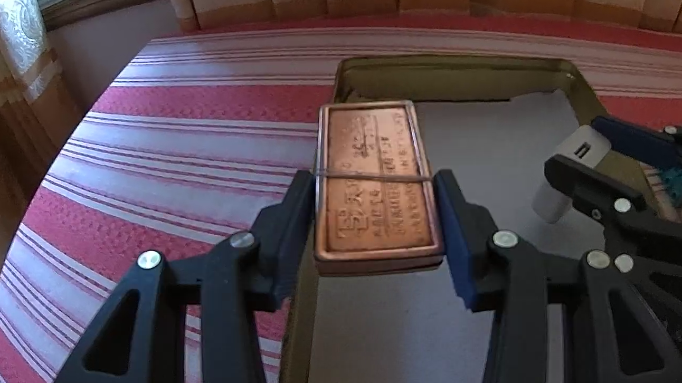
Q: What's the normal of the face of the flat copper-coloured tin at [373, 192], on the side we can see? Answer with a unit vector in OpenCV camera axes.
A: (-0.08, -0.54, -0.84)
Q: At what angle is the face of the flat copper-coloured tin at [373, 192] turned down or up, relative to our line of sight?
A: 32 degrees up
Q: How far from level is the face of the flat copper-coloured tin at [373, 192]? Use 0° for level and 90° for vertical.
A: 3 degrees
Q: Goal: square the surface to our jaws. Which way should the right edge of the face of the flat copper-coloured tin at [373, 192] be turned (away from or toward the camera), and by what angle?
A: turn it 1 degree away from the camera
